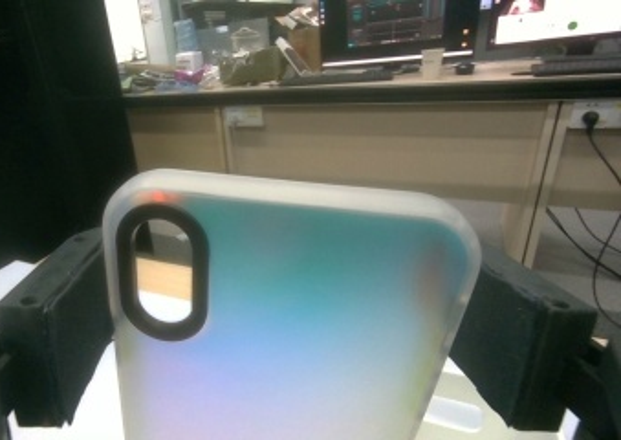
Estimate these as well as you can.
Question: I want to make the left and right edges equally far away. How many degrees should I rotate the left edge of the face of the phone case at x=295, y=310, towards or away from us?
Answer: Turn it away from us by 3 degrees.

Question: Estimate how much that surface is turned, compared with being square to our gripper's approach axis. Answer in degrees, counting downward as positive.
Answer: 5

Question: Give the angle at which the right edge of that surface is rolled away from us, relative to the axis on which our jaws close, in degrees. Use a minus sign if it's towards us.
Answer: -5

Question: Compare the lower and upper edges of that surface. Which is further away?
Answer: Lower.

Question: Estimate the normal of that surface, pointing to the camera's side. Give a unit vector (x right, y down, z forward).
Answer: x=0.09, y=0.39, z=-0.92

